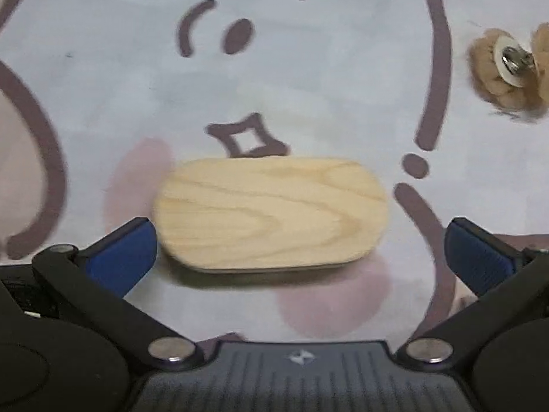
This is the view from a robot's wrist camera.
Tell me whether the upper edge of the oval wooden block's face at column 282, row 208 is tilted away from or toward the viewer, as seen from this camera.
away
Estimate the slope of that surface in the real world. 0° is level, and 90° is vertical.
4 degrees
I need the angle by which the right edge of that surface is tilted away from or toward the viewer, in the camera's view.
5 degrees away
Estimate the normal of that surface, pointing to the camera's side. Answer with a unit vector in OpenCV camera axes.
[0.07, -0.25, -0.97]
